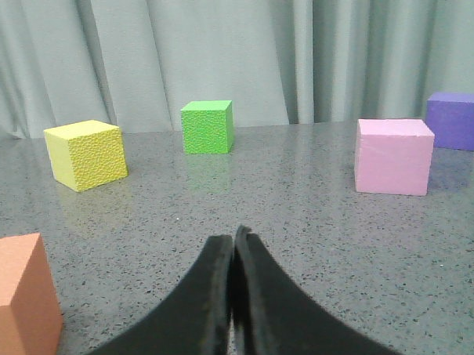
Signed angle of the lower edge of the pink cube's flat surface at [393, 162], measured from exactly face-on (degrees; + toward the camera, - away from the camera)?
-20
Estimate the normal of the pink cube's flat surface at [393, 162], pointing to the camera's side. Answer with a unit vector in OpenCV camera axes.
[-0.26, 0.38, -0.89]
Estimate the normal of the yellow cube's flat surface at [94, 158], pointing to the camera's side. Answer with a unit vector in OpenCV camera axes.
[0.71, 0.23, -0.66]
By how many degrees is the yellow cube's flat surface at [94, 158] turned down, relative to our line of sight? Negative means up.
13
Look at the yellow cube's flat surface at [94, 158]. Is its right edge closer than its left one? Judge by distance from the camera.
No.
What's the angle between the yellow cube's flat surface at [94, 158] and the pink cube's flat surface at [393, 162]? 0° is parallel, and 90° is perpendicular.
60°.
